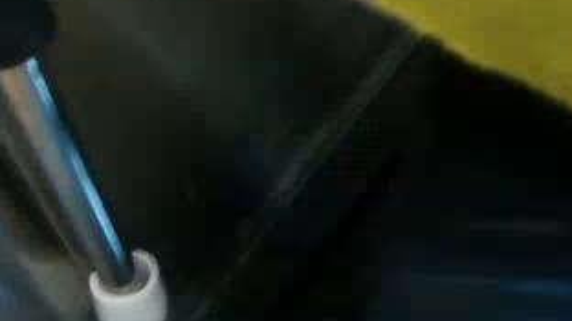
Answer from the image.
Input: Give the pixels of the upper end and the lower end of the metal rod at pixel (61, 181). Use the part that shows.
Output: (4, 67) and (115, 290)
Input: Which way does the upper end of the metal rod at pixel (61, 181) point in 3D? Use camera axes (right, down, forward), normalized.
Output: (-0.08, -0.54, -0.84)
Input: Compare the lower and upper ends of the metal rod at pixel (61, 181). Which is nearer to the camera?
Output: Upper.
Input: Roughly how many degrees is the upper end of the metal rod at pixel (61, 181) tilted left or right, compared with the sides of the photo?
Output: Left by 26°.
